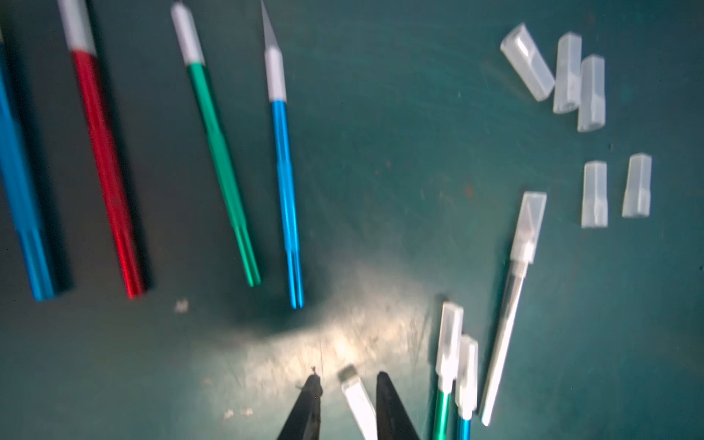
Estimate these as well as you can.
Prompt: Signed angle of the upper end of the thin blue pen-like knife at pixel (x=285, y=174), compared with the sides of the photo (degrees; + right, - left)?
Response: -6

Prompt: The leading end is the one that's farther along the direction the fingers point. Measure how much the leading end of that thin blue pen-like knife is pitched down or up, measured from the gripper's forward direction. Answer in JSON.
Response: {"direction": "up", "degrees": 70}

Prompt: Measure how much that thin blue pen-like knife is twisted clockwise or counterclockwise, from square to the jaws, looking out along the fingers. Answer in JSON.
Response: {"direction": "counterclockwise", "degrees": 4}

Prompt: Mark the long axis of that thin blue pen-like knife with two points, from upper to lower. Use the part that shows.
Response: (x=268, y=1) and (x=297, y=308)

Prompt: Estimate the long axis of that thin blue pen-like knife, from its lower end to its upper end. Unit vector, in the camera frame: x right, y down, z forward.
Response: (-0.08, -1.00, -0.06)

